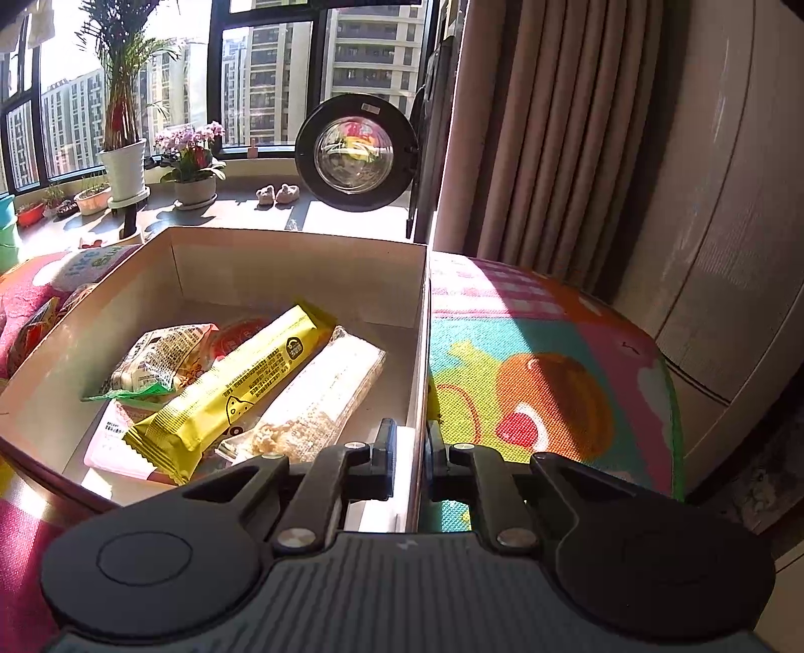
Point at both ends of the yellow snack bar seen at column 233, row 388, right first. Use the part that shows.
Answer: column 325, row 311 and column 146, row 467
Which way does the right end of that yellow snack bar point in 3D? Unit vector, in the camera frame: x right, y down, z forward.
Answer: (0.37, -0.44, 0.82)
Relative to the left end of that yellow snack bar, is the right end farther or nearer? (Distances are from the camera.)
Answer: farther
